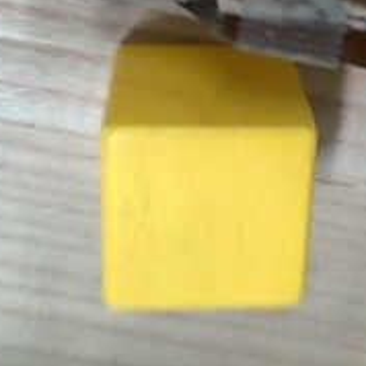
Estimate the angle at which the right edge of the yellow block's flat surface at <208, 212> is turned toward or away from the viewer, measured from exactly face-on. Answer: Away from the viewer by 3 degrees
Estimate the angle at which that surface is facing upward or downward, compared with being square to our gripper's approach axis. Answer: Downward by 8 degrees
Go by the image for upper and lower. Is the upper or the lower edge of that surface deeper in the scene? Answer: The lower edge
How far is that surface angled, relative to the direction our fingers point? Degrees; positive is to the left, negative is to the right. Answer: -4
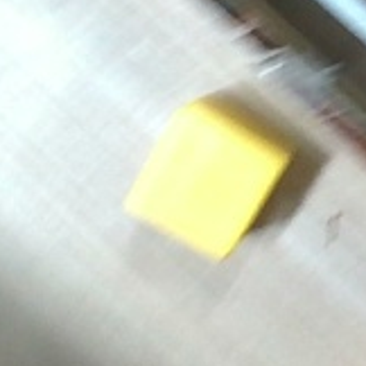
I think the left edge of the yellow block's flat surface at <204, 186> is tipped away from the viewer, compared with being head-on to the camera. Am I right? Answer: Yes
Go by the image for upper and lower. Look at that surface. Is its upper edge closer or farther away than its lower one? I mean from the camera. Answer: Closer
